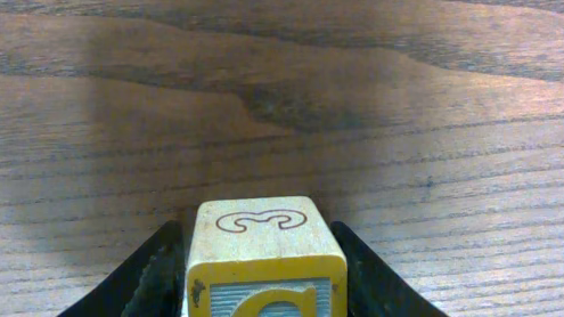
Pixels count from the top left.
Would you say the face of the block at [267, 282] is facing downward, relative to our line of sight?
Yes.
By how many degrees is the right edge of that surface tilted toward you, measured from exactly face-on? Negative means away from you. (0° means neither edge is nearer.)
-8
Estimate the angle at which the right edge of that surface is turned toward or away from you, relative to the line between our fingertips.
Away by 4 degrees.
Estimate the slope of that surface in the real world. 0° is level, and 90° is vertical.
5 degrees.
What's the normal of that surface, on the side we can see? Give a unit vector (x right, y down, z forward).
x=0.16, y=0.17, z=-0.97
